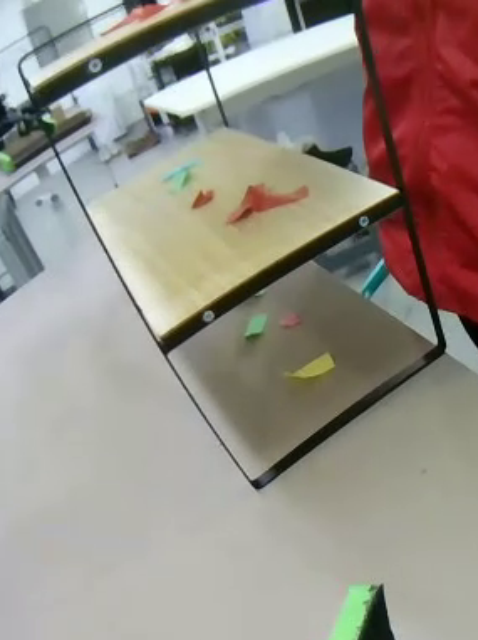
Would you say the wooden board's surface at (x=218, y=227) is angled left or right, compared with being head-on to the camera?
left
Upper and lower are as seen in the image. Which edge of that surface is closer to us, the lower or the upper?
lower
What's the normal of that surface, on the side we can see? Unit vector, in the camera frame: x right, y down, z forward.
x=-0.40, y=-0.76, z=-0.51
